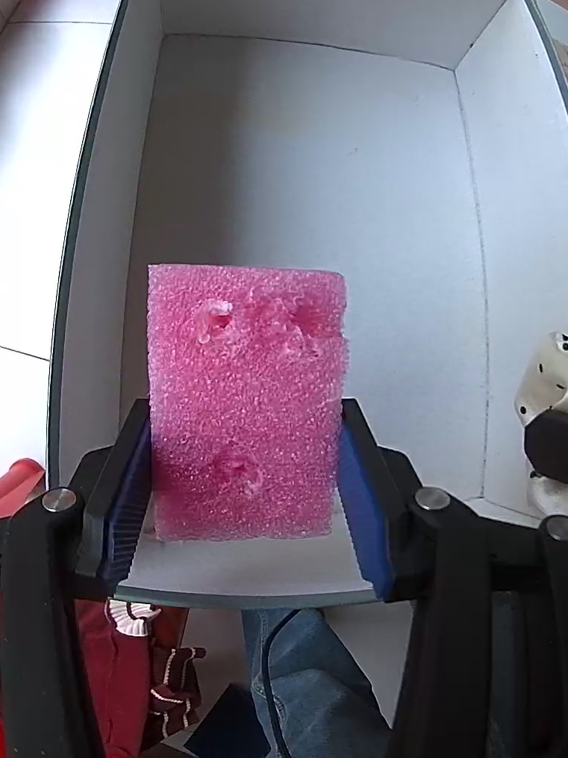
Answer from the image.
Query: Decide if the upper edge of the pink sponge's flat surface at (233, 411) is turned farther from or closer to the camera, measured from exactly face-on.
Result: closer to the camera
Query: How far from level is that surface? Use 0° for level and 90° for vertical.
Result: 12 degrees
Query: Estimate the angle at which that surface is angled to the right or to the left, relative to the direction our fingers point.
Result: 4 degrees to the right
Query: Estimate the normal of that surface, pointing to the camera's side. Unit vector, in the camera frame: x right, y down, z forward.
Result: (0.17, 0.21, -0.96)
